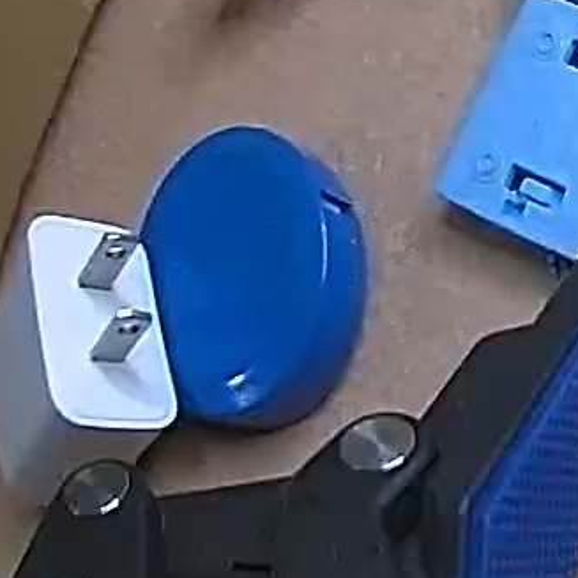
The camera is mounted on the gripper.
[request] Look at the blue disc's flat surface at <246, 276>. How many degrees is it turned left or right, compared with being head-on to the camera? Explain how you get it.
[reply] Normal (right, down, forward): (-0.61, -0.20, -0.77)
Result: left by 41 deg
